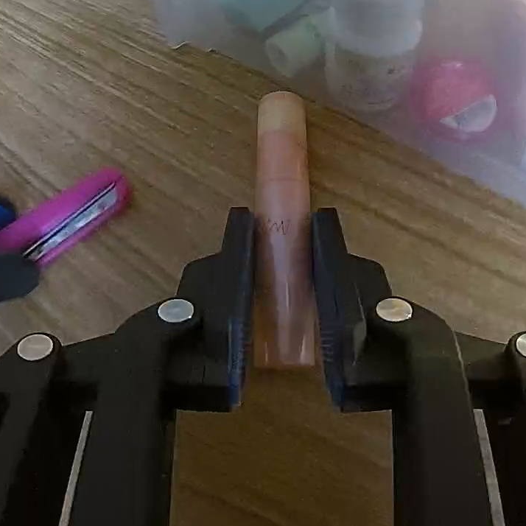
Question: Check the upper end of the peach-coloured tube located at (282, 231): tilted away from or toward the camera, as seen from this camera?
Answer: Away

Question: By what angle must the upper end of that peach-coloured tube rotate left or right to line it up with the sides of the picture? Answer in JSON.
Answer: {"turn": "right", "degrees": 1}

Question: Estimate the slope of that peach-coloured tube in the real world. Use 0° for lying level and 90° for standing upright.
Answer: 2°

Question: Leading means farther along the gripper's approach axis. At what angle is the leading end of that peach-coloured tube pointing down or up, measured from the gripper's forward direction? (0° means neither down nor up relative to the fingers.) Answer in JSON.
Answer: {"direction": "up", "degrees": 40}

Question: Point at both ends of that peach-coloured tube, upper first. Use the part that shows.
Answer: (279, 91) and (285, 370)

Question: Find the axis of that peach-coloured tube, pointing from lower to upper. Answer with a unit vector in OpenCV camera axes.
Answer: (0.00, -0.96, 0.29)

